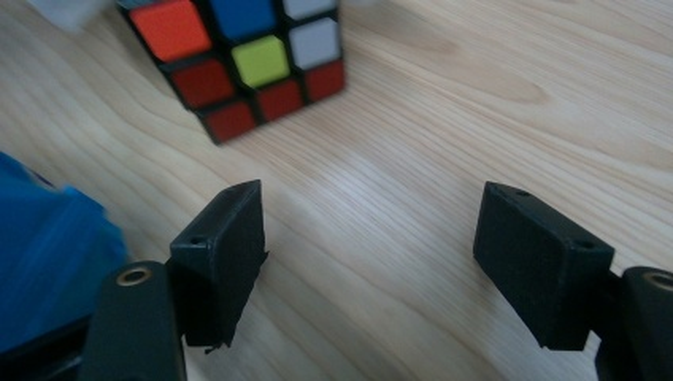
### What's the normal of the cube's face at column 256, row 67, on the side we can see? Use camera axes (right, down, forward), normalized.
x=0.45, y=0.73, z=-0.52

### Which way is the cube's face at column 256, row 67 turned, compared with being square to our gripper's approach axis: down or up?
down

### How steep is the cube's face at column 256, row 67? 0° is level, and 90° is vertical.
84°

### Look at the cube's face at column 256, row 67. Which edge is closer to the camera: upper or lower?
the upper edge

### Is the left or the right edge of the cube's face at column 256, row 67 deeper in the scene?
the right edge

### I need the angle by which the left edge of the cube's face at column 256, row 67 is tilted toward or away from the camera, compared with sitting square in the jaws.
toward the camera by 27°

